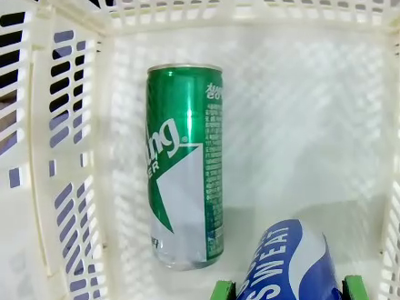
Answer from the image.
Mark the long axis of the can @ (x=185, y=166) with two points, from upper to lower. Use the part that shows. (x=187, y=64) and (x=189, y=268)
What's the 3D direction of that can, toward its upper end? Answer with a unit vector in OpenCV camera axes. [0.00, -0.99, -0.13]
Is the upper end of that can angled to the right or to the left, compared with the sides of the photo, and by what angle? 1 degree to the left.
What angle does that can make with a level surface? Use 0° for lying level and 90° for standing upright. 3 degrees.
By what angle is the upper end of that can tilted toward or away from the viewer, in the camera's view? 11 degrees toward the viewer.
